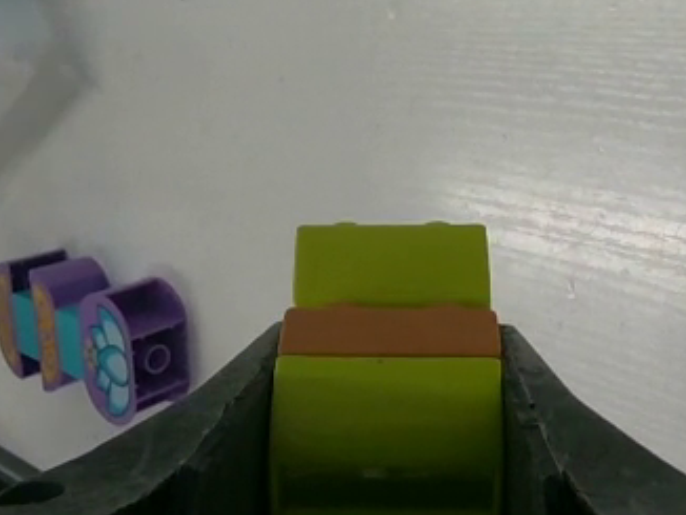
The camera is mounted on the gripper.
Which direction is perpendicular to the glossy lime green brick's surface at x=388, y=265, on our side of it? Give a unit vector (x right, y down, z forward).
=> [-0.07, -0.42, -0.90]
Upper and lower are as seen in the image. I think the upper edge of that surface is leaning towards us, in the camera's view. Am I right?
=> Nope
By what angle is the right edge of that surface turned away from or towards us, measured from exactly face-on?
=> 2 degrees towards
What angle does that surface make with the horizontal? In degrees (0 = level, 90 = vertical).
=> 53 degrees
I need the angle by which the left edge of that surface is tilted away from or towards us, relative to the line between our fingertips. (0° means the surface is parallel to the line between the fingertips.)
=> 1 degree towards
